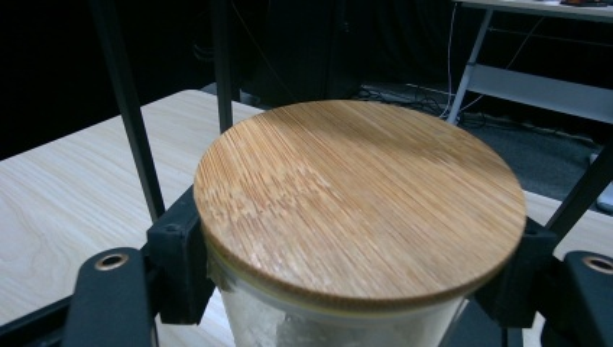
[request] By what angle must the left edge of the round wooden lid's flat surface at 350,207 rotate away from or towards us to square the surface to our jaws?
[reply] 0°
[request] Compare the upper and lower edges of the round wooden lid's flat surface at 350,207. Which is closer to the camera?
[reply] the lower edge
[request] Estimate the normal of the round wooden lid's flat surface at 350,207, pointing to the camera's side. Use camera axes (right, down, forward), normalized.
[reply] [0.00, -0.79, -0.61]
